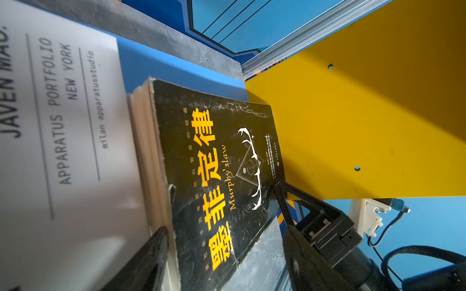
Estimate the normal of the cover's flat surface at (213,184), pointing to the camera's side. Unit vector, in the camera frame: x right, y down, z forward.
x=0.84, y=-0.12, z=-0.54
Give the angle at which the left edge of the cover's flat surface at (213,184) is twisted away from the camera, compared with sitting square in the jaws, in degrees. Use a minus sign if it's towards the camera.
-54
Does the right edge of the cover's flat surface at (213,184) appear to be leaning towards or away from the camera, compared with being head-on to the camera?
away
